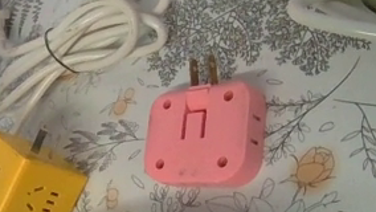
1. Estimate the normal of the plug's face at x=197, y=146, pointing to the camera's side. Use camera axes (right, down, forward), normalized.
x=-0.59, y=-0.29, z=-0.75
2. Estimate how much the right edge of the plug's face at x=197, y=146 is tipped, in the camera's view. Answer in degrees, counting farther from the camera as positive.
-36
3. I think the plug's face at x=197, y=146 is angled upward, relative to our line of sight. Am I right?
Yes
